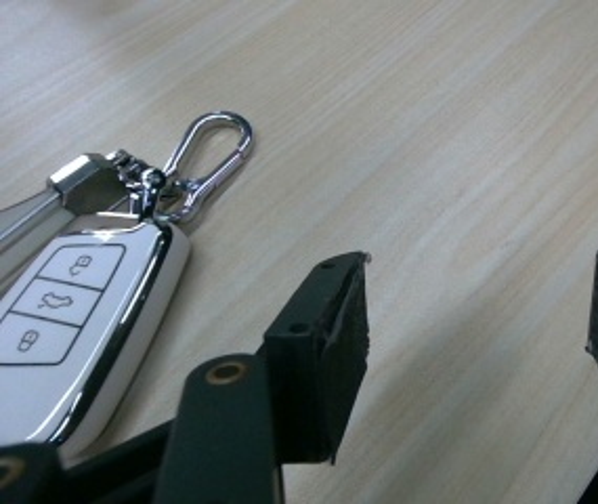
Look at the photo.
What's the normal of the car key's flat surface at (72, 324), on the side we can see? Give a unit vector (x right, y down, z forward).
[-0.24, -0.39, -0.89]
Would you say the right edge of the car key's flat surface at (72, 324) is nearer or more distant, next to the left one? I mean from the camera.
Nearer.
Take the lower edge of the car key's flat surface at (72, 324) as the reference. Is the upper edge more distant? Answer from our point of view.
Yes.
